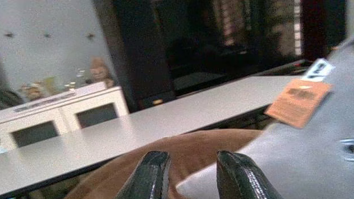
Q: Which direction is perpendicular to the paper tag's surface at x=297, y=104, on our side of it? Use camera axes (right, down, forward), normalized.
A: [-0.65, -0.50, -0.58]
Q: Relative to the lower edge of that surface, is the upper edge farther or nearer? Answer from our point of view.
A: Farther
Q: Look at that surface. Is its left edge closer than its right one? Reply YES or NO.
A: NO
